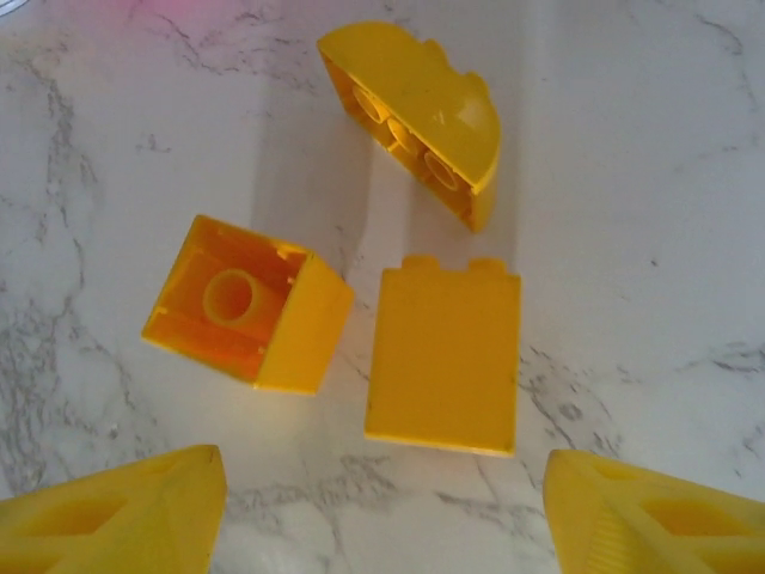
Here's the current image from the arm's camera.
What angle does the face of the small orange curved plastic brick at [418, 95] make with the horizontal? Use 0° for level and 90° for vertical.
0 deg
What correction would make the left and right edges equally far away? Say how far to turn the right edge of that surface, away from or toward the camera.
turn it away from the camera by 10 deg
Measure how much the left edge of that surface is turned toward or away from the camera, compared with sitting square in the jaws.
away by 11 deg
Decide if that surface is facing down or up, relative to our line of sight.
up
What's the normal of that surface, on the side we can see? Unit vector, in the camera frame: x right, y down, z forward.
[-0.20, -0.25, -0.95]
